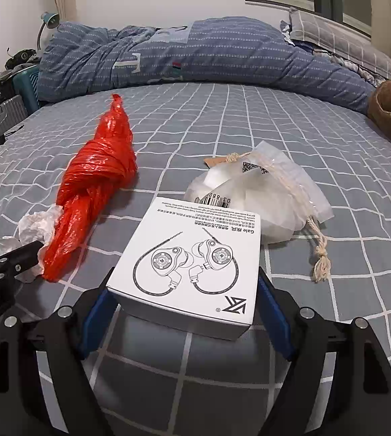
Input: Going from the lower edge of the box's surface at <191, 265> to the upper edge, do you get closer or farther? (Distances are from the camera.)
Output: Farther
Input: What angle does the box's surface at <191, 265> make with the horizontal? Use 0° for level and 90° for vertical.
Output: 2 deg
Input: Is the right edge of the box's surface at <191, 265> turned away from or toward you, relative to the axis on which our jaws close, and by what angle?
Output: 2 deg toward
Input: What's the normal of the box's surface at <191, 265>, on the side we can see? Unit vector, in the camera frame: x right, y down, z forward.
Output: x=-0.01, y=-0.67, z=-0.74
